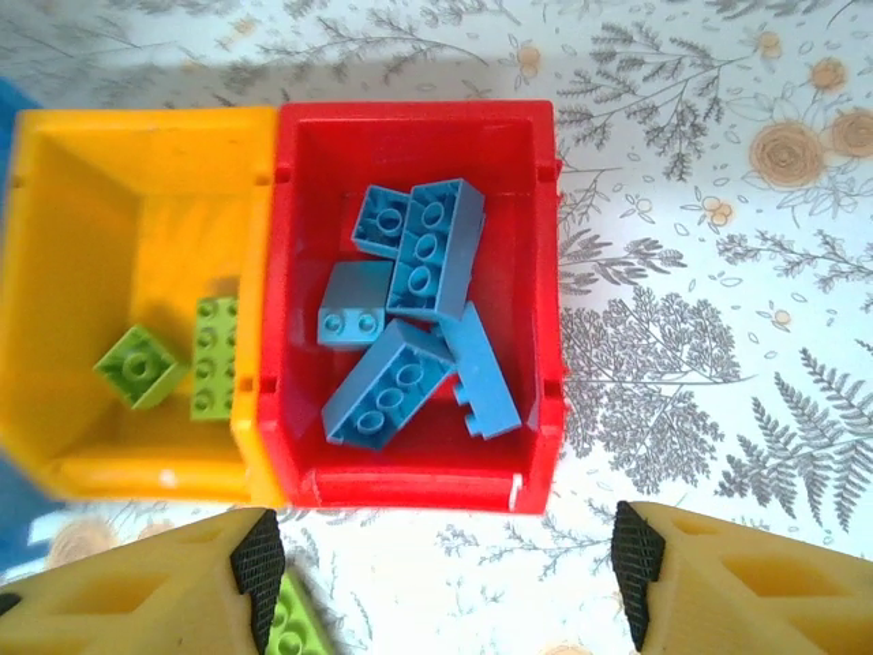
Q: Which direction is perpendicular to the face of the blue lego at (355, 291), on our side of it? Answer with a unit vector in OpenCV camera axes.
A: [-0.06, -0.78, -0.63]
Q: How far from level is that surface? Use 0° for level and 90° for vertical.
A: 42 degrees
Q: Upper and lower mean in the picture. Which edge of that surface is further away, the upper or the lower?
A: upper
